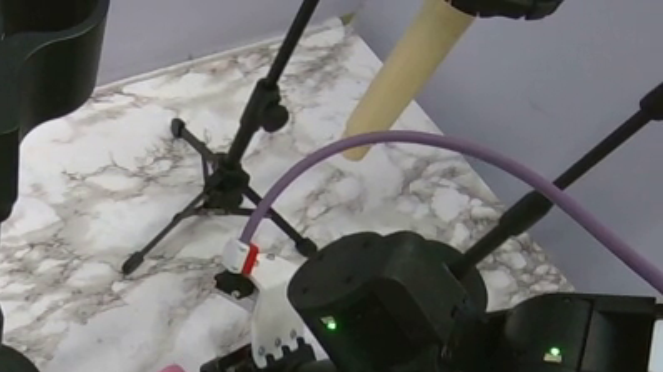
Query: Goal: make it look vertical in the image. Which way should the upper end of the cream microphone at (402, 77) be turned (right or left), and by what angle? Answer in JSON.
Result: {"turn": "left", "degrees": 39}
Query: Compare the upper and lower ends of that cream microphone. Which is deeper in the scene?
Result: the lower end
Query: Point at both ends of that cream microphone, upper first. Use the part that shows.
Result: (459, 5) and (351, 140)
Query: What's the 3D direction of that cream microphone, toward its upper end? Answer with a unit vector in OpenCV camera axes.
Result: [0.48, -0.57, -0.67]
